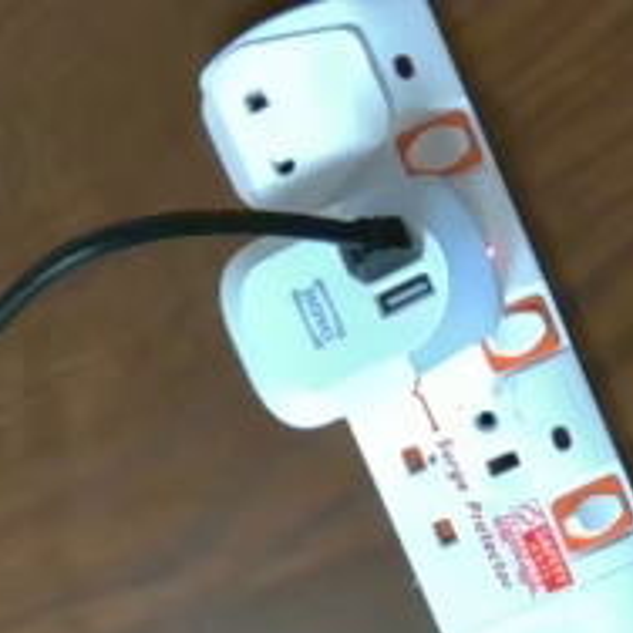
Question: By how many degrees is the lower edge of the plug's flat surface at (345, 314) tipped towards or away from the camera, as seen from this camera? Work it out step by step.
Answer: Normal (right, down, forward): [-0.17, 0.00, -0.99]
Result: 0 degrees

